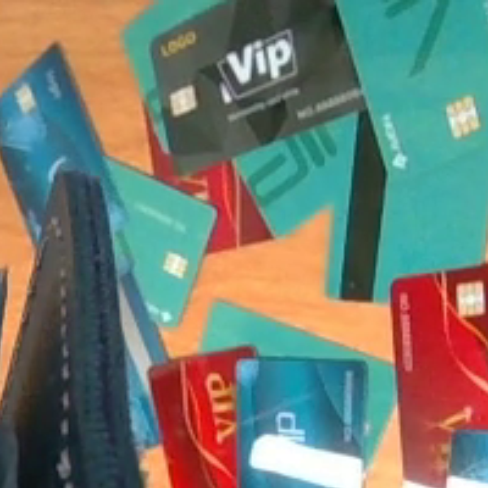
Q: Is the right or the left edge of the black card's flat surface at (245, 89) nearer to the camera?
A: The right edge
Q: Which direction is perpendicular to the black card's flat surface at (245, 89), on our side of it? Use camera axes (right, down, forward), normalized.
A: [-0.52, 0.09, -0.85]
